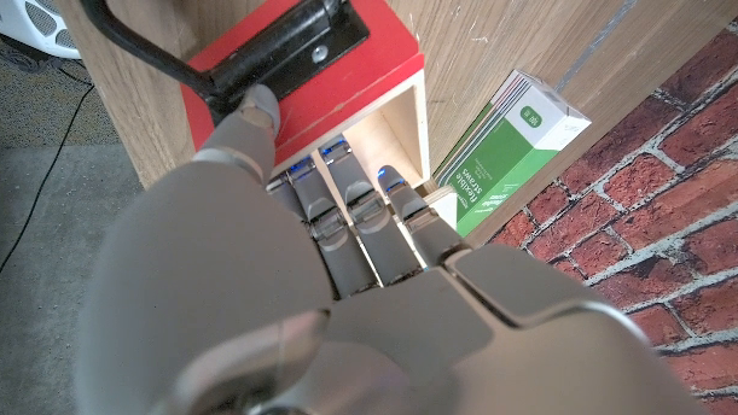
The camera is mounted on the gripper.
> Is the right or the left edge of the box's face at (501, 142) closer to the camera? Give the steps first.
Normal (right, down, forward): x=-0.79, y=0.12, z=-0.60
Result: the right edge
